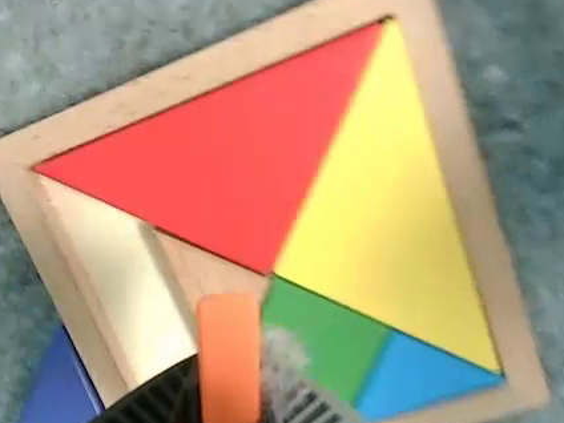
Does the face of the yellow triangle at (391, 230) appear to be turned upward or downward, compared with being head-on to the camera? Down
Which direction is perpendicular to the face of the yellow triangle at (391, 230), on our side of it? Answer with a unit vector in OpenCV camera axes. x=0.04, y=0.12, z=-0.99
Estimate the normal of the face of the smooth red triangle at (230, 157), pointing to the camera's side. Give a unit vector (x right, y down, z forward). x=0.01, y=0.13, z=-0.99
